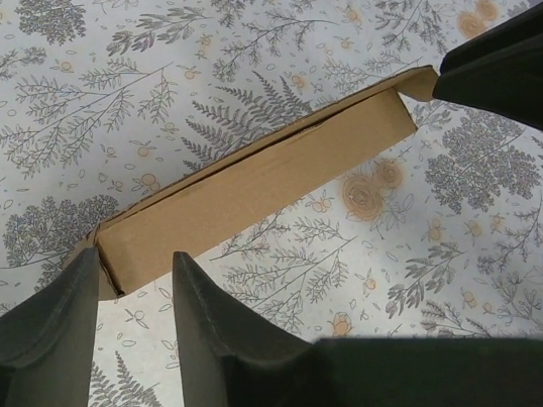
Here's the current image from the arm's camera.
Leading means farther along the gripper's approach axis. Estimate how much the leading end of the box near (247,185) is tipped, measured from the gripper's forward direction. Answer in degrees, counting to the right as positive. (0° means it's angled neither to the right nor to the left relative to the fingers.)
58
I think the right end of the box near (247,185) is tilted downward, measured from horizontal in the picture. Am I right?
no
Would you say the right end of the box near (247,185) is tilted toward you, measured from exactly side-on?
no
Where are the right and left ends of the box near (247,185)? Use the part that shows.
(442,83) and (85,270)
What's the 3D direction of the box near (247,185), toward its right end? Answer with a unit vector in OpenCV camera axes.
x=0.72, y=-0.41, z=0.55
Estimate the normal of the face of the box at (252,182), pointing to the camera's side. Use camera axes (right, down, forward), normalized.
x=0.58, y=-0.06, z=-0.81
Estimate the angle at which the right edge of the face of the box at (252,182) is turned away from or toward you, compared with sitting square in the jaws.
away from me by 19 deg
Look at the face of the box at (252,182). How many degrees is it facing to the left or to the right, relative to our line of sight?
to the right by 33 deg
